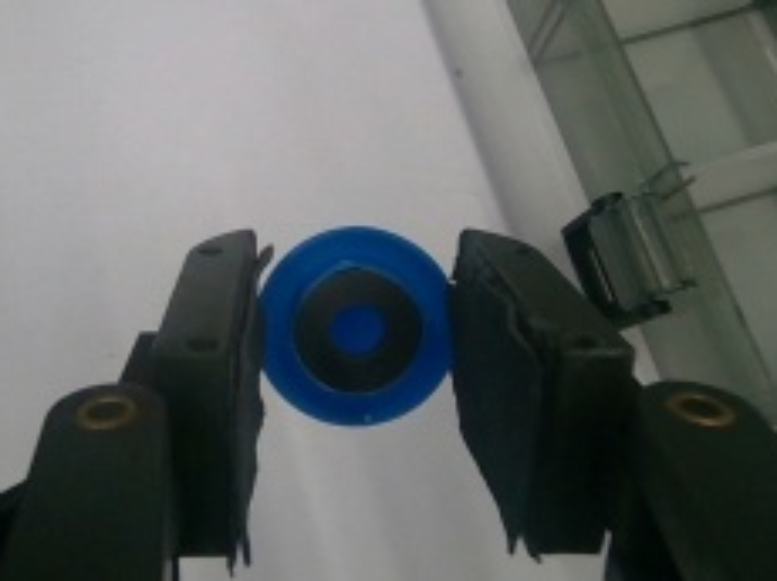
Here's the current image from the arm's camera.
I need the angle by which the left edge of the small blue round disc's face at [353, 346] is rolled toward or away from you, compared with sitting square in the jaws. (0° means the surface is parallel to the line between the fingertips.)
0 degrees
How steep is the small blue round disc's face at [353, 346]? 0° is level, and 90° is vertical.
19 degrees
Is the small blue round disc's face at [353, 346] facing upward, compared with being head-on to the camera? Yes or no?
no
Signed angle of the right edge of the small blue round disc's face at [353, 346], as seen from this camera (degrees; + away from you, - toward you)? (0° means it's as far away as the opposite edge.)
5
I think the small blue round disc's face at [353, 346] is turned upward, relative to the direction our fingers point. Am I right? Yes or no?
yes
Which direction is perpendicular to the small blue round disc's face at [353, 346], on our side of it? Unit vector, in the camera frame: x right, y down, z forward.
(0.14, 0.12, -0.98)
